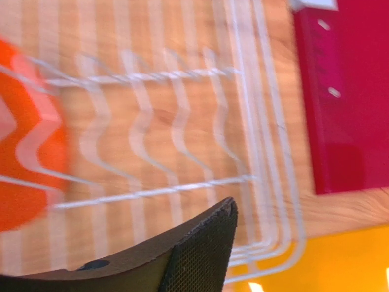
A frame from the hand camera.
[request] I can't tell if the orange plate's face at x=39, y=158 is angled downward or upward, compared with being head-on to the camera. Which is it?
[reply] Upward.
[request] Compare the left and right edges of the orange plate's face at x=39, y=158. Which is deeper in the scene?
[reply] The right edge.
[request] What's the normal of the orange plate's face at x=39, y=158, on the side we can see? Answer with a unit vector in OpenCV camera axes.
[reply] x=0.87, y=-0.30, z=-0.39
